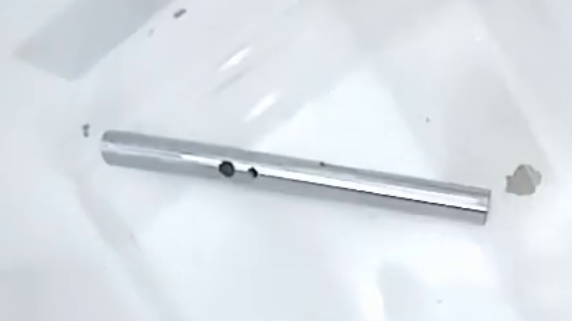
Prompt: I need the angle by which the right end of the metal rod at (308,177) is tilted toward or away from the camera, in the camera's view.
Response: 17 degrees toward the camera

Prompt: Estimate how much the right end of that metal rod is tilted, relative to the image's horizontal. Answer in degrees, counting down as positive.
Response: 9

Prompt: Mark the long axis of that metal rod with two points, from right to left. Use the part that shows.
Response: (489,208) and (100,145)

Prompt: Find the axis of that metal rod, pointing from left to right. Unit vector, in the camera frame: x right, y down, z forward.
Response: [0.94, 0.12, -0.31]

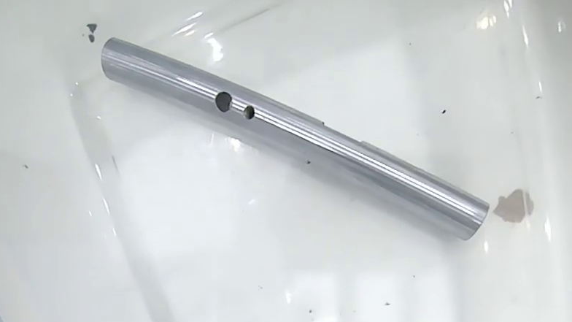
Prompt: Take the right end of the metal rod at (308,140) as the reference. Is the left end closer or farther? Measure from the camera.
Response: Farther

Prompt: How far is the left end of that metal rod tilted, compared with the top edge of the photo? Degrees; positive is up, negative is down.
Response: 25

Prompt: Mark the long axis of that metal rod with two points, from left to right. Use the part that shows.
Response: (101,52) and (481,226)

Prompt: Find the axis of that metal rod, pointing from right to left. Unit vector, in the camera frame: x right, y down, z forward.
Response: [-0.90, -0.37, 0.23]

